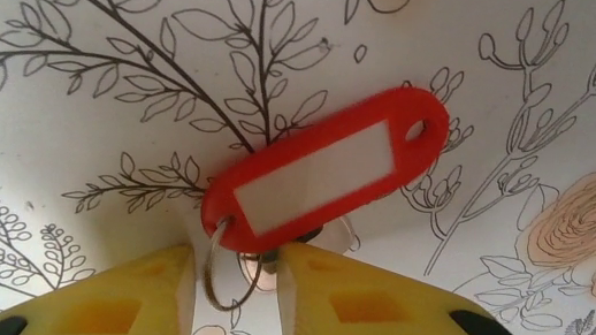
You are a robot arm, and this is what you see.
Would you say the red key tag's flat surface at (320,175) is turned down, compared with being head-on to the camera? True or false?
True.
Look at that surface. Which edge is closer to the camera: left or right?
The left edge.
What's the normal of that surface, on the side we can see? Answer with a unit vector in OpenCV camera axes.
[0.33, 0.61, -0.73]
